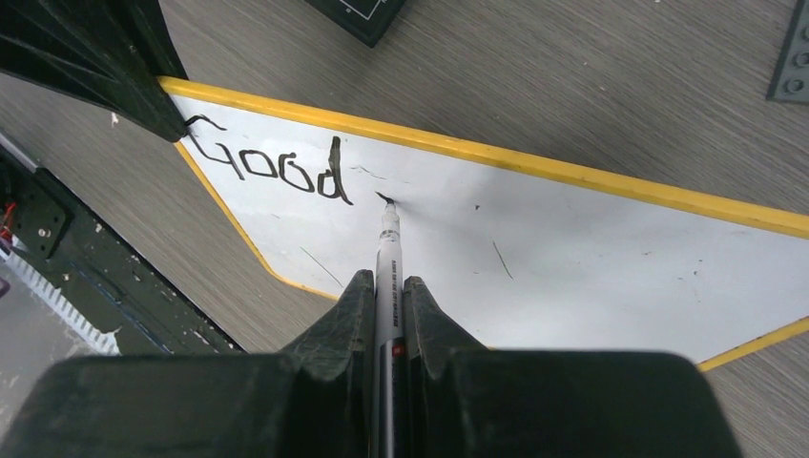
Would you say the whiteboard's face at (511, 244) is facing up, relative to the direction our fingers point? No
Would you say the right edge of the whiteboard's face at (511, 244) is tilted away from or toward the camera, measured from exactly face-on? Toward
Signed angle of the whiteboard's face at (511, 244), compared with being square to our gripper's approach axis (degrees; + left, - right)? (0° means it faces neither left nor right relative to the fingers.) 20
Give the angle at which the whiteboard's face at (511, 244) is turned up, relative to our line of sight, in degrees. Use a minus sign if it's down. -57
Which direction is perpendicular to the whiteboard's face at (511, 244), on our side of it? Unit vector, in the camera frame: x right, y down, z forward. x=-0.33, y=0.80, z=-0.50
